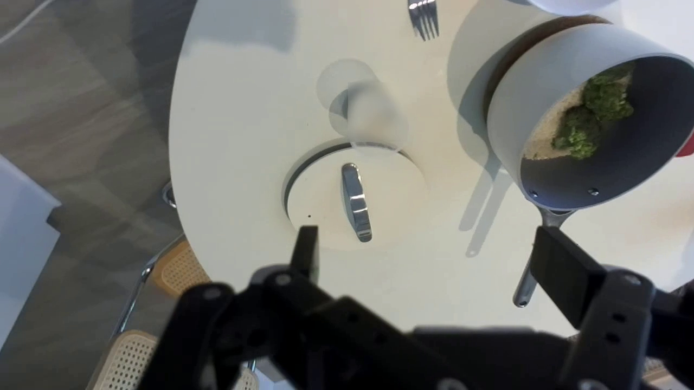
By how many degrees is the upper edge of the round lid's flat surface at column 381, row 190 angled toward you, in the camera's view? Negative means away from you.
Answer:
43
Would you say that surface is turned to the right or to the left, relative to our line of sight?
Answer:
Right
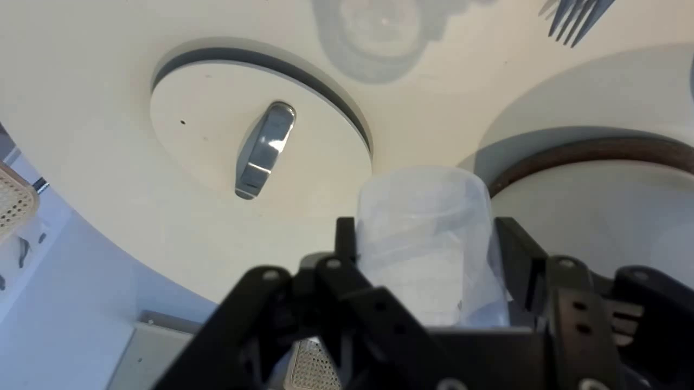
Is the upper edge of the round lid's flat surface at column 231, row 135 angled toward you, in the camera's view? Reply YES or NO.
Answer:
YES
